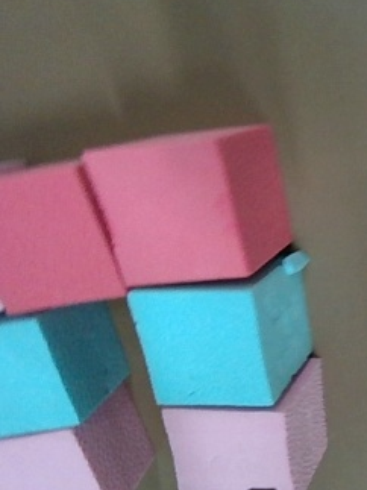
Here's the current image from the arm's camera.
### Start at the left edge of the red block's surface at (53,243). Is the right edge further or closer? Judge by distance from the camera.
Closer.

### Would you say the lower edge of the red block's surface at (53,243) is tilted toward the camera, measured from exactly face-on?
Nope.

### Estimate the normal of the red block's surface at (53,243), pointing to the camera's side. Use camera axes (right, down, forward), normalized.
x=-0.44, y=0.29, z=-0.85

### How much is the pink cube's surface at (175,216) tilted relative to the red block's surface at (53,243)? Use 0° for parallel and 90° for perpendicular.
3 degrees.

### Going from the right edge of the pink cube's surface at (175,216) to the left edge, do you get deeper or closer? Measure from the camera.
Deeper.

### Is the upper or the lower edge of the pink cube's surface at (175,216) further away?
Lower.

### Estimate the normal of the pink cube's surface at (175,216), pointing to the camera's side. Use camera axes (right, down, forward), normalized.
x=-0.48, y=0.28, z=-0.83

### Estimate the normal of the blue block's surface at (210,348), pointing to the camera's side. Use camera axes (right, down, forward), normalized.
x=-0.48, y=0.28, z=-0.83

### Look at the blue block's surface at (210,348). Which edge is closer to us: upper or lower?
Upper.

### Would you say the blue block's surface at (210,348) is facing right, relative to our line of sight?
Nope.

